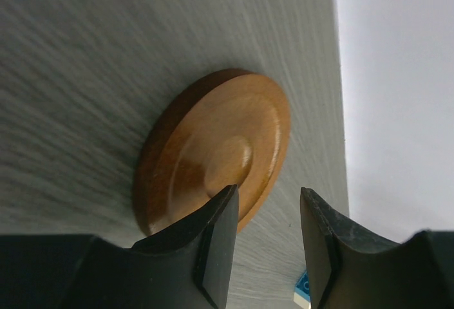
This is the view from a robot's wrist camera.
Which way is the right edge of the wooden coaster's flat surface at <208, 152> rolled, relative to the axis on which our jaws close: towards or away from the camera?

Away

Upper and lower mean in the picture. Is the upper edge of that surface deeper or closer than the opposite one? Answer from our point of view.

Closer

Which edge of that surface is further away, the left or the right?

Right

